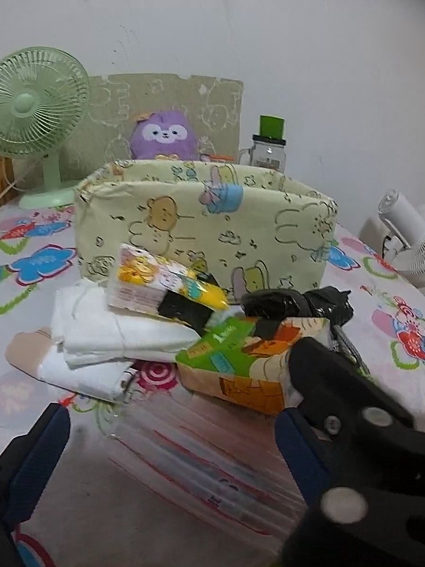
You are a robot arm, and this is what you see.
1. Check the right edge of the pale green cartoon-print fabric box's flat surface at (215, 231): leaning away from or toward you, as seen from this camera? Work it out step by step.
Normal (right, down, forward): (0.16, 0.52, -0.84)
Result: Away.
